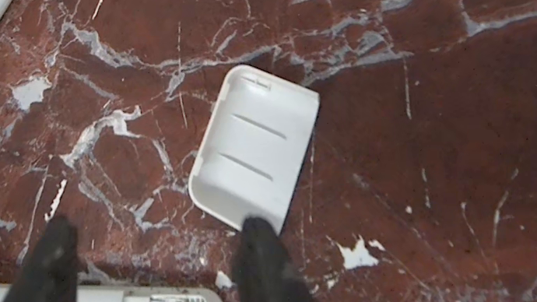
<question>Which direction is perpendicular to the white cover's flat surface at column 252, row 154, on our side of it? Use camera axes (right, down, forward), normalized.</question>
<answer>(0.02, 0.05, -1.00)</answer>
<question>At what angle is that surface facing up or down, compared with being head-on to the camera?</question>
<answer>Down by 3 deg.</answer>
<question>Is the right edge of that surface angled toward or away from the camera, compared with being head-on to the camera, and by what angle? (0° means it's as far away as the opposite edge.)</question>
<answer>0 deg.</answer>
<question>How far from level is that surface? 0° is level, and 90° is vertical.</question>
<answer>13 deg.</answer>
